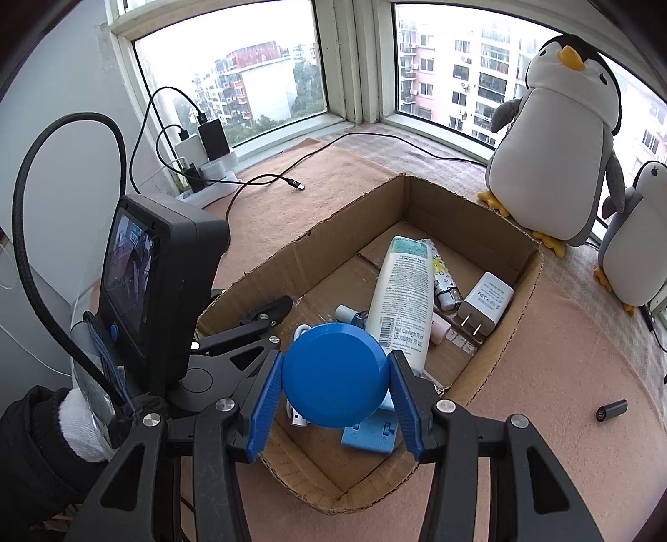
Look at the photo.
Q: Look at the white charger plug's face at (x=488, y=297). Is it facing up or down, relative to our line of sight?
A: Up
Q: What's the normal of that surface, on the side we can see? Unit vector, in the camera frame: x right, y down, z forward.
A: x=-0.10, y=-0.65, z=-0.75
